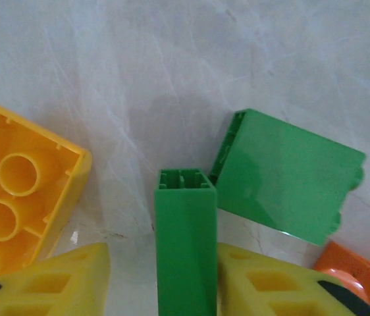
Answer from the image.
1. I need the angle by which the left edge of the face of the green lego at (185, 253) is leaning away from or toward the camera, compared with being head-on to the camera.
Toward by 7°.
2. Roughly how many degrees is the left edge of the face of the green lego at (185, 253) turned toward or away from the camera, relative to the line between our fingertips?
0°.
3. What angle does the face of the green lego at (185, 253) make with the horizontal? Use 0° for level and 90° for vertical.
3°.
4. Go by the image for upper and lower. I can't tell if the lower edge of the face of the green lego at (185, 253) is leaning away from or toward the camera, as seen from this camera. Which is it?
Away.
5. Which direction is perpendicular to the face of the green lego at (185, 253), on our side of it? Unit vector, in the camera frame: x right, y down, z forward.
[0.11, 0.13, -0.99]
